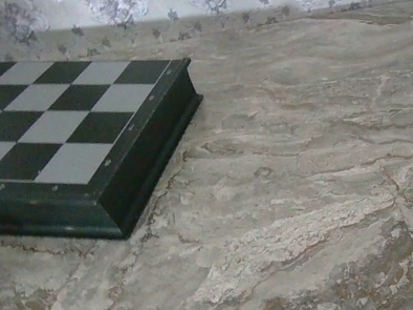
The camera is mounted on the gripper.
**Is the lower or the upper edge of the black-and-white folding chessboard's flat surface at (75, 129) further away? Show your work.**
Normal (right, down, forward): (-0.27, -0.74, -0.62)
Result: Upper

